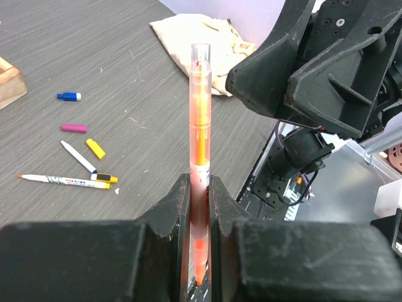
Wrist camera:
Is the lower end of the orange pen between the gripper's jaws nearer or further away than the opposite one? Further away.
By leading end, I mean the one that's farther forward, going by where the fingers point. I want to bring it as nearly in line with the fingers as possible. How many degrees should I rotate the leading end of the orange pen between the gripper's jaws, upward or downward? Turn it 60 degrees downward.
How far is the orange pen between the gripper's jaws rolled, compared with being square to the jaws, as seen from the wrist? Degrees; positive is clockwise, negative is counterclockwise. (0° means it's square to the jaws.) -1
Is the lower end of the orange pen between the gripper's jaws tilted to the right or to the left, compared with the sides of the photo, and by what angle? 0 degrees.
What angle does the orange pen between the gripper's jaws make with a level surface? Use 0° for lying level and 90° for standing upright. 45 degrees.
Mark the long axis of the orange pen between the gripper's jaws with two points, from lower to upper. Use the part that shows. (200,284) and (200,44)
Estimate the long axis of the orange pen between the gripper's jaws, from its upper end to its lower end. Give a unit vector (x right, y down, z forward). x=0.00, y=0.94, z=0.34
